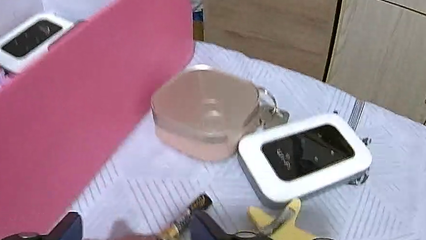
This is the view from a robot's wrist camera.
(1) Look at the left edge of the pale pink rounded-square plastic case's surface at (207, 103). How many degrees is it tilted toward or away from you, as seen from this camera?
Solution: 0°
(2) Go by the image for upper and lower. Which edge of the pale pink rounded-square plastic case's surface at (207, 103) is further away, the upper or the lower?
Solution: upper
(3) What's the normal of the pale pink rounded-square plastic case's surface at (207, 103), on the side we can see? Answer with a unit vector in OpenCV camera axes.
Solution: [0.02, -0.70, -0.72]
